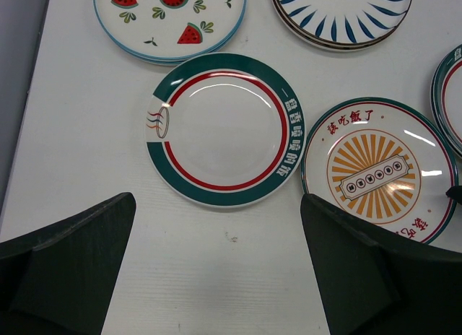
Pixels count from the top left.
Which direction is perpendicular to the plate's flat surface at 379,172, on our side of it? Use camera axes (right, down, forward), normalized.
[0.03, -0.18, -0.98]
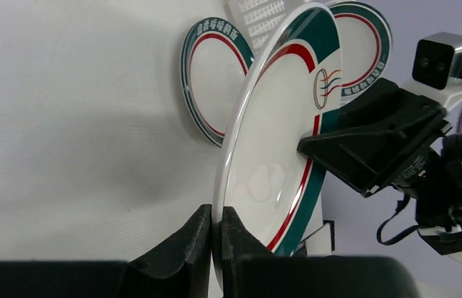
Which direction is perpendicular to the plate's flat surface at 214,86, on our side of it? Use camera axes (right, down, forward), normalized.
[0.81, -0.06, -0.58]
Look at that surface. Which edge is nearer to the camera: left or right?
the left edge
